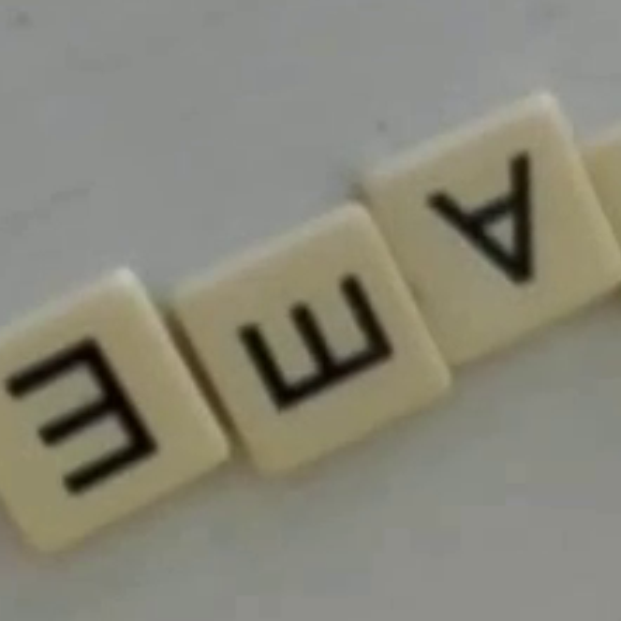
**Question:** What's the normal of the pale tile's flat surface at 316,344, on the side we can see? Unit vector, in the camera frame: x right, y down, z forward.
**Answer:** (0.13, 0.18, -0.97)

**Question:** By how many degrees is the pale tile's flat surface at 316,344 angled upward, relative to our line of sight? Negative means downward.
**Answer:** -11

